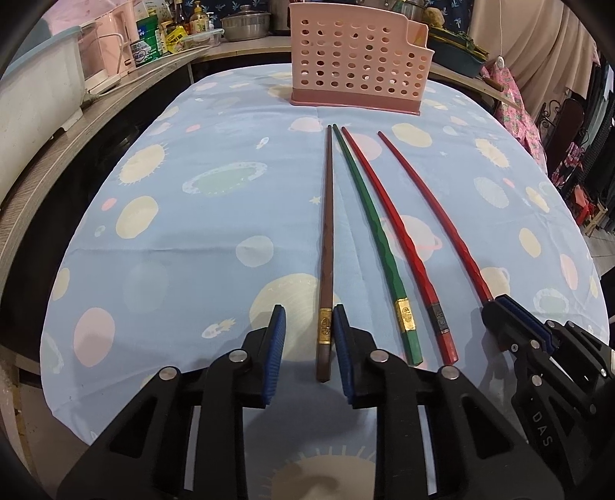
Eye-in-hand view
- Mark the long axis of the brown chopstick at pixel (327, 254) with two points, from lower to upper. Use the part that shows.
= (322, 382) and (328, 125)
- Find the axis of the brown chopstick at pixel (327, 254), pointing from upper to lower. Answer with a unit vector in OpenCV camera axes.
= x=-0.07, y=0.84, z=-0.54
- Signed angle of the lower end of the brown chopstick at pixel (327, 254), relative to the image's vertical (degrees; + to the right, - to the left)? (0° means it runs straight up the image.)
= -2
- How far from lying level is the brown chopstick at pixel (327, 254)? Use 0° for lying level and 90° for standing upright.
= 1 degree
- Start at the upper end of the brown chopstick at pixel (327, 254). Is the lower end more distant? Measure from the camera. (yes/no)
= No
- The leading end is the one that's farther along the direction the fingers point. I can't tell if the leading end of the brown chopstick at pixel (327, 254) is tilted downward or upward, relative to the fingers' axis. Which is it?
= Up
